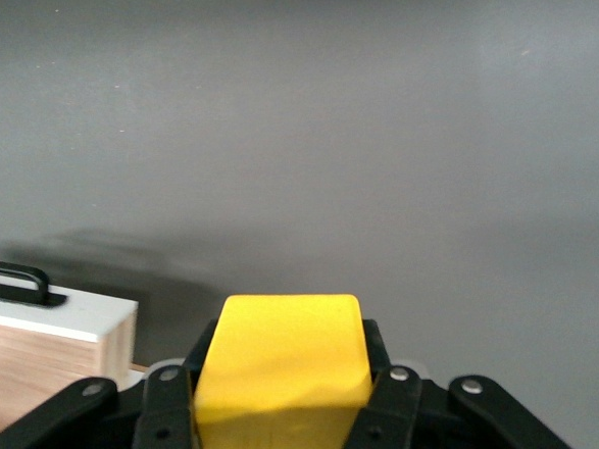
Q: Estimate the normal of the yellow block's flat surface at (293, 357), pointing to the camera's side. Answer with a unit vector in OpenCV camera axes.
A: [-0.05, -0.90, -0.44]
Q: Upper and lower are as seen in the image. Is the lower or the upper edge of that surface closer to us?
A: Lower
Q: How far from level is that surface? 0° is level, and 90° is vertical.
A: 80°
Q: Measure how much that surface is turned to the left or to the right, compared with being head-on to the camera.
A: 5° left
